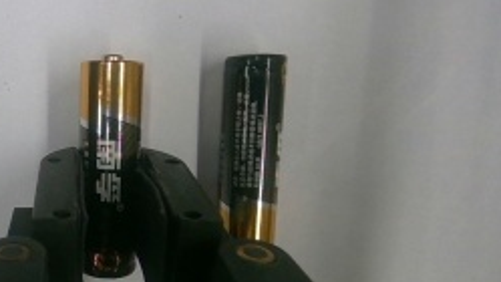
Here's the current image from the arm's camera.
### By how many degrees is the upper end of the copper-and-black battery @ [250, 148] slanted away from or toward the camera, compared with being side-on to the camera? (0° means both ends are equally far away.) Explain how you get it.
Ends: upper [256, 56]; lower [245, 238]
Axis, lower to upper (right, down, forward): (0.04, -1.00, -0.08)
Result: Toward by 6 degrees

